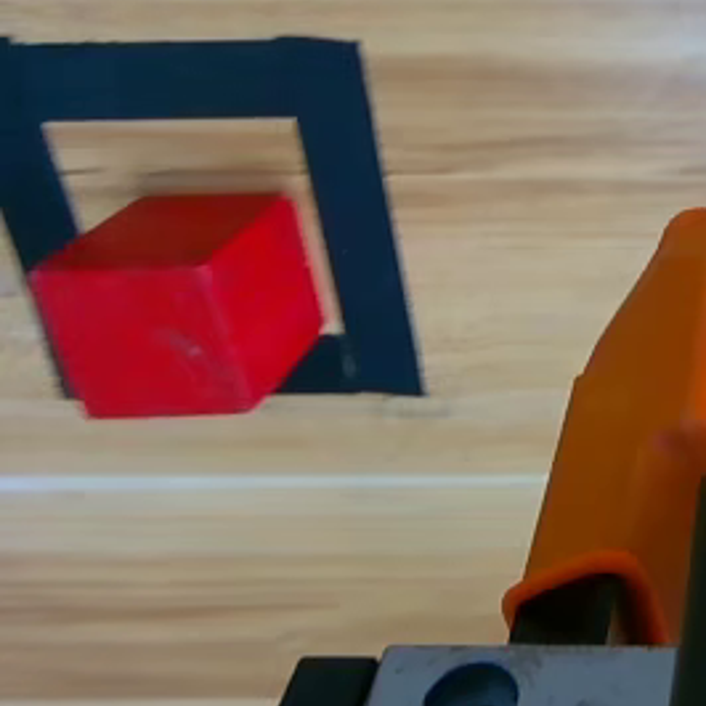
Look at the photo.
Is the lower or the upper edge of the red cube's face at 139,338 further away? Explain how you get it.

Normal (right, down, forward): x=-0.35, y=0.53, z=-0.77
Result: Lower

